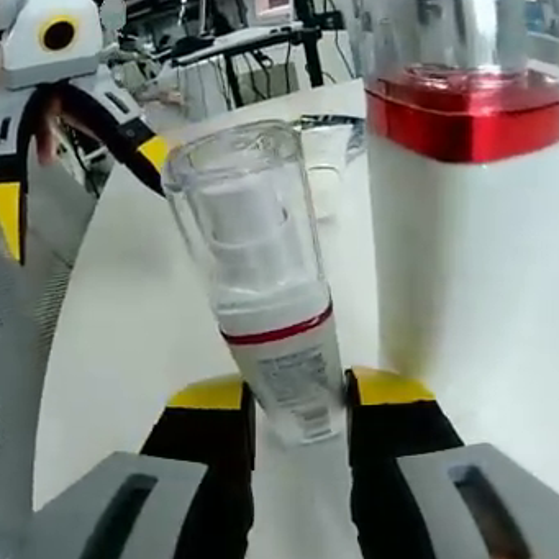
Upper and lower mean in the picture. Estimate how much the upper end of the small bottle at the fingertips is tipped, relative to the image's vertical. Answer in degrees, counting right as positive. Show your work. Ends: upper [220, 131]; lower [320, 440]
Result: -18
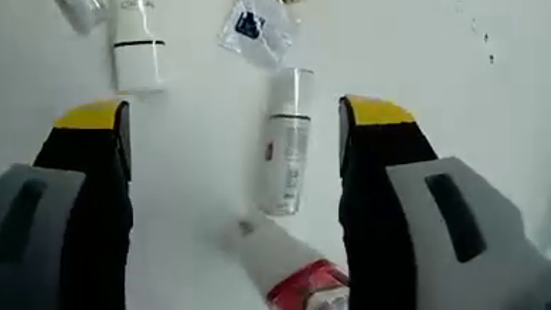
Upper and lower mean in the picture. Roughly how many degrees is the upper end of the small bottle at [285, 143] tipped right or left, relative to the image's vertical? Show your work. Ends: upper [289, 69]; lower [278, 214]
Result: right by 4°
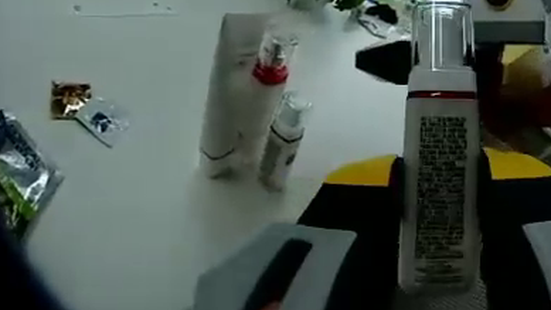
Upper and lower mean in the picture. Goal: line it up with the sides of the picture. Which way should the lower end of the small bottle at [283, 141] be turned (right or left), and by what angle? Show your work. Ends: lower [269, 188]; upper [298, 94]
Result: turn it right by 17°
